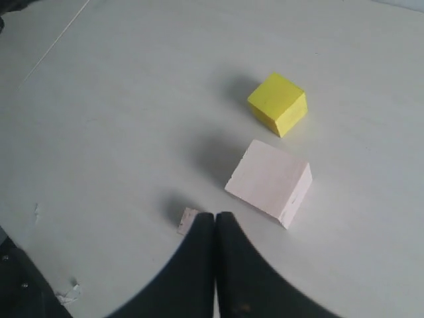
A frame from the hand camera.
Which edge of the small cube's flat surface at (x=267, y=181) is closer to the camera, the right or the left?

the right edge

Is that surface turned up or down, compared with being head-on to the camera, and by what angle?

17 deg up

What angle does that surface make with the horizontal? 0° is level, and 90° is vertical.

1 deg

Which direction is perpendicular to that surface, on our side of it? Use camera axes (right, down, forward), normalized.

[-0.35, -0.35, -0.87]

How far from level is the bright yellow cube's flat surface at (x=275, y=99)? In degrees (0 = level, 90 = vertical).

1 deg

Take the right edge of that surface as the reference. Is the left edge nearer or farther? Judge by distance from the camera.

farther

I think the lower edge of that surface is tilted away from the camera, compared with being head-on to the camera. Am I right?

no

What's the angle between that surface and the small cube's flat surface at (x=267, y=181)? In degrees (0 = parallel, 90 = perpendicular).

1 deg

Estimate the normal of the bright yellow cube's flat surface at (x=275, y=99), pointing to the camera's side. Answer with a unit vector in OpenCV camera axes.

[-0.35, -0.35, -0.87]

